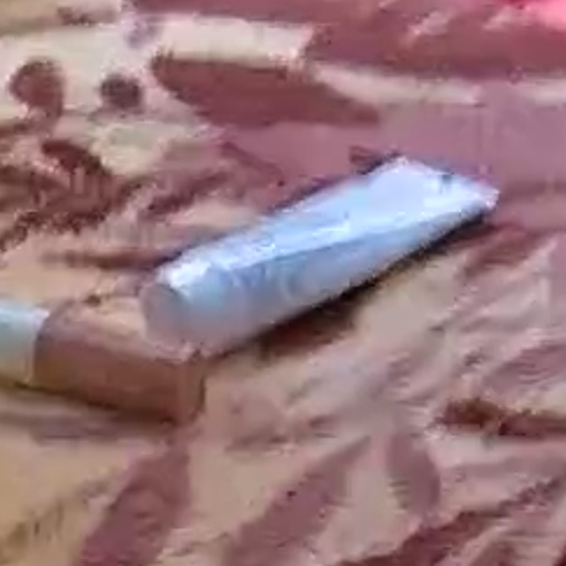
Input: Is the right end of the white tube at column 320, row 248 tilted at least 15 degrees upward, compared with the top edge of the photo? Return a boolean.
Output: true
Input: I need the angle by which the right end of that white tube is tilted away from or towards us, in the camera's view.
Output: away from us by 44 degrees
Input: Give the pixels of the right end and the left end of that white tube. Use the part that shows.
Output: column 485, row 169 and column 152, row 329
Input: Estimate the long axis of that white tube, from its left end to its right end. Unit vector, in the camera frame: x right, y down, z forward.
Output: x=0.68, y=-0.33, z=0.66
